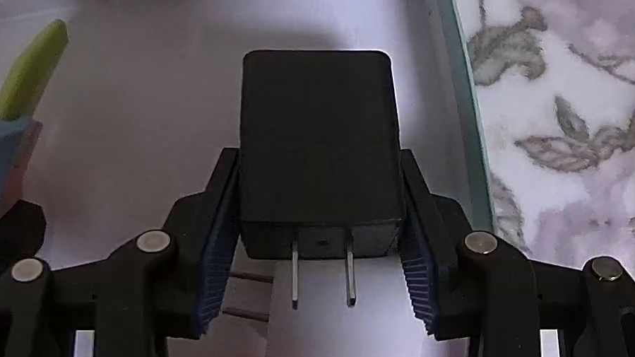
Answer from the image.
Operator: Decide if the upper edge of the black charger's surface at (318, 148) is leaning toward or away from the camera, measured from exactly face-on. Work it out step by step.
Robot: Normal (right, down, forward): x=0.05, y=-0.33, z=-0.94
Result: Away.
